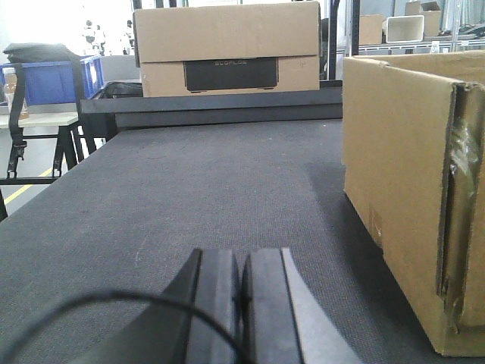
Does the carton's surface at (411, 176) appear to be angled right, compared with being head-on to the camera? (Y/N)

N

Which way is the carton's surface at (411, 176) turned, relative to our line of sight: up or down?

down

